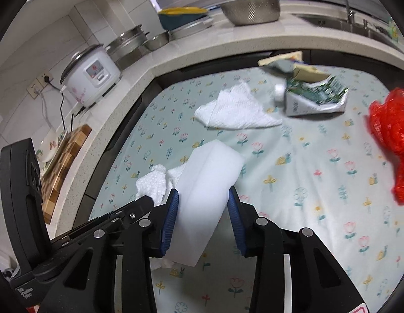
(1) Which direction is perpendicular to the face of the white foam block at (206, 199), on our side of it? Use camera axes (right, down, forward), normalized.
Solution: (0.17, -0.11, -0.98)
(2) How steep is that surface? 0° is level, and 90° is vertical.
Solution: 44 deg
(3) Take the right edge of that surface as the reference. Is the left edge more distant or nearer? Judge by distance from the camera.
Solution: Nearer
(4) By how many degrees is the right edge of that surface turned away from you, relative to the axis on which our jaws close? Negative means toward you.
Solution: 10
